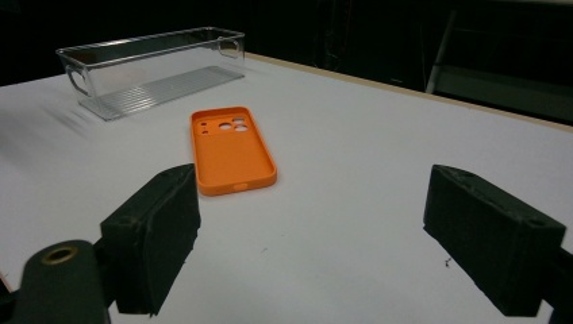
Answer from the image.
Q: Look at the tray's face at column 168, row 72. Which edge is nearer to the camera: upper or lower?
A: Upper.
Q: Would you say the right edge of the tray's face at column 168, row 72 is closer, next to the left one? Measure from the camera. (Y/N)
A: N
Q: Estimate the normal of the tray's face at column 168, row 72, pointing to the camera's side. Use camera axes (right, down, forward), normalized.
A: [0.77, 0.40, -0.50]
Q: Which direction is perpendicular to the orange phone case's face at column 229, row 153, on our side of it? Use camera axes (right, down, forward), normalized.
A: [0.02, -0.82, -0.57]
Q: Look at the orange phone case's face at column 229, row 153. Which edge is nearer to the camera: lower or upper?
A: Lower.
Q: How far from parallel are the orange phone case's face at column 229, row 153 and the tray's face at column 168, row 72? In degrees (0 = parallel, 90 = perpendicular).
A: 88°.
